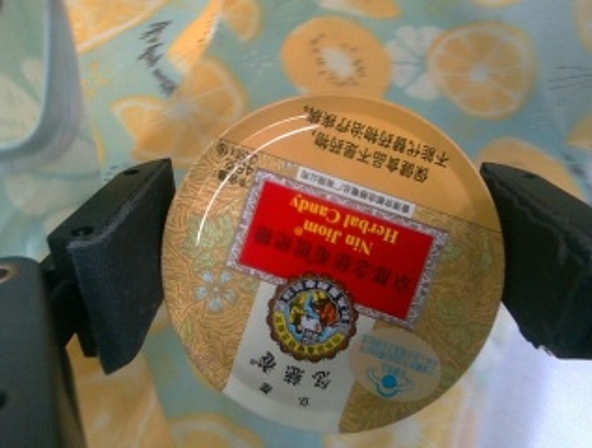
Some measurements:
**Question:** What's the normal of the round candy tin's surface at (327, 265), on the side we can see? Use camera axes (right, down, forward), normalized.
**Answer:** [-0.02, 0.01, -1.00]

